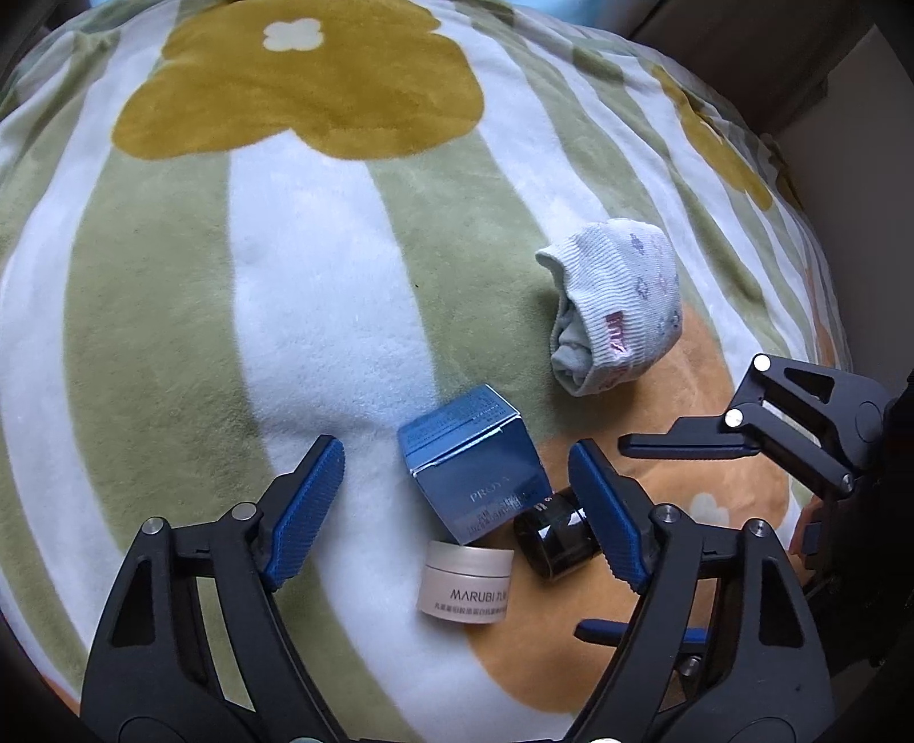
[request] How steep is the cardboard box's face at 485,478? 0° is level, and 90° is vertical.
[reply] 23 degrees.
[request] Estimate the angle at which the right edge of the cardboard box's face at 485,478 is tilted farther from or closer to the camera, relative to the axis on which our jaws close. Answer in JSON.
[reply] {"direction": "farther", "degrees": 16}
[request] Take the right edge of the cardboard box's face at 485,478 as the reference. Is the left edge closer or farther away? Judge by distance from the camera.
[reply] Closer.
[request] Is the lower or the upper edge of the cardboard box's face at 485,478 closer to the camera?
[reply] The upper edge.
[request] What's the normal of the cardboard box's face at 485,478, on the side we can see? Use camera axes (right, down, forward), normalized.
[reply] x=0.28, y=0.19, z=-0.94
